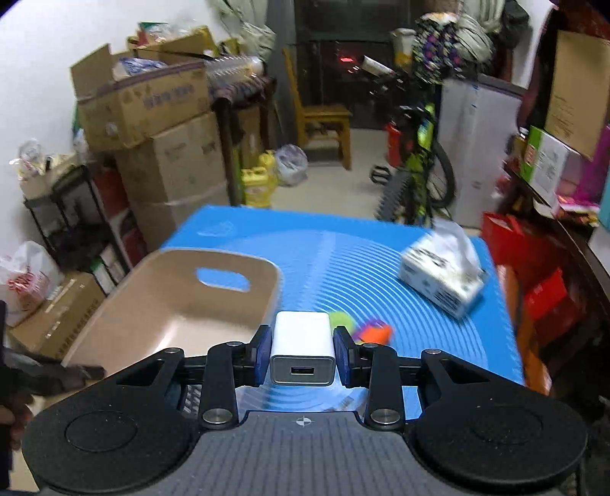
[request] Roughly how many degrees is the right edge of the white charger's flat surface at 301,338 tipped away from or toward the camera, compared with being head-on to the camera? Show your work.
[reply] Normal (right, down, forward): x=0.03, y=-0.92, z=-0.39
Result: away by 2 degrees
